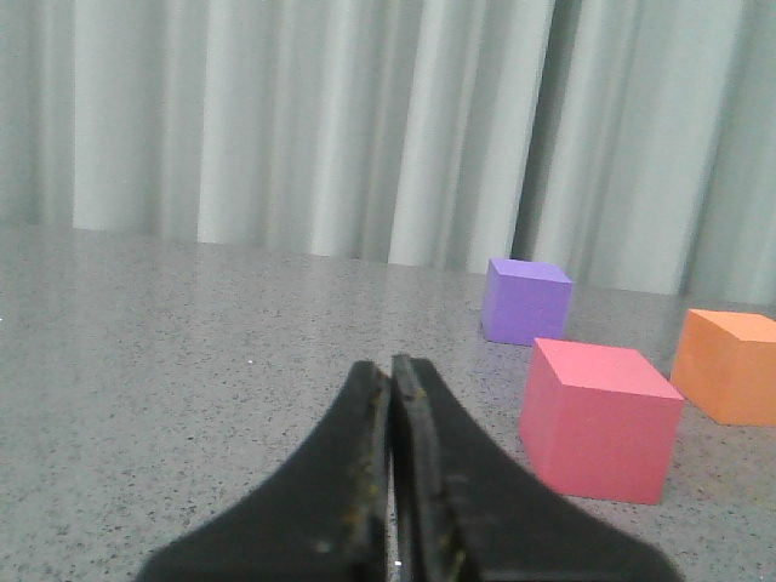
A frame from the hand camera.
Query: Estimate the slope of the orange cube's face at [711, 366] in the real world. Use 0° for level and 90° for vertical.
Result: 88 degrees.
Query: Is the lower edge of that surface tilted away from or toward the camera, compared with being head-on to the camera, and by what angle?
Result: Toward by 4 degrees.
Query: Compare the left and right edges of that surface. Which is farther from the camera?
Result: Left.
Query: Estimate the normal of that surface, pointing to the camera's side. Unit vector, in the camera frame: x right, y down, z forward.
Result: x=-0.98, y=-0.10, z=-0.17
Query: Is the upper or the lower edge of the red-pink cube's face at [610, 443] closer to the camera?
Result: Upper.
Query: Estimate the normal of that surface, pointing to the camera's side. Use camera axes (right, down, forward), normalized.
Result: x=-0.05, y=0.29, z=-0.95
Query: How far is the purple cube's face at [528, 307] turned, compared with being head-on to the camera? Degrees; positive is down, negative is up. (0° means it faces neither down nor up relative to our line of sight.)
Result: 19
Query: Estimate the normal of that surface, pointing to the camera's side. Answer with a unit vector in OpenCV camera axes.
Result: x=-0.01, y=0.29, z=-0.96
